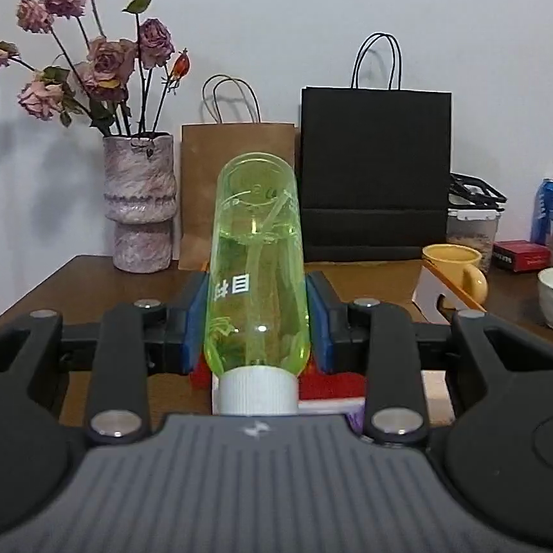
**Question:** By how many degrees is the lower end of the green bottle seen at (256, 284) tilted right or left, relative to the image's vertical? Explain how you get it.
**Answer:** Ends: lower (255, 415); upper (257, 152)
Result: 0°.

